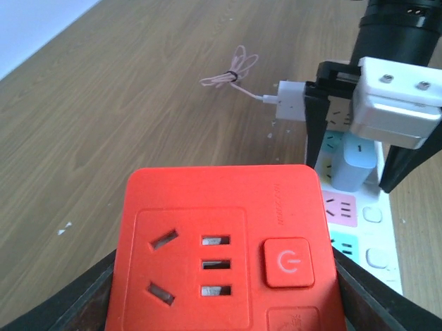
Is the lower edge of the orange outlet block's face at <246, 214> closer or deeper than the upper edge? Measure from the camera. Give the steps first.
Normal (right, down, forward): [0.00, -0.45, -0.89]
Result: closer
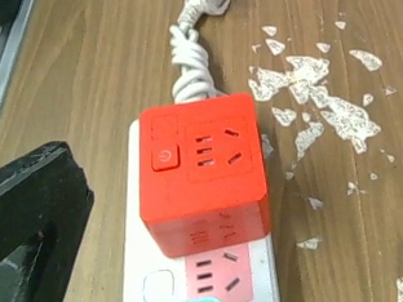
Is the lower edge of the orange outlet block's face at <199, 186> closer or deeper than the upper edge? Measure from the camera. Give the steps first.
Normal (right, down, forward): [-0.13, -0.41, -0.90]
Result: closer
